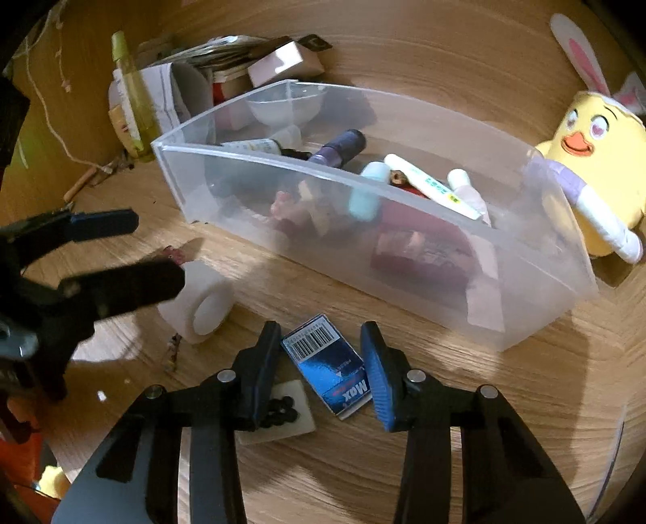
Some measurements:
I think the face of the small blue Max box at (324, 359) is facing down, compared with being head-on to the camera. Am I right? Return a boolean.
False
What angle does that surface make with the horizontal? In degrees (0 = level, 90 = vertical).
3°.
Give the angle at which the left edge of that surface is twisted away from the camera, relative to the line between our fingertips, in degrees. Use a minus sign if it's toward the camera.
4
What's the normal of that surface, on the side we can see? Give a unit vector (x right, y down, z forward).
x=-0.05, y=-0.58, z=-0.81
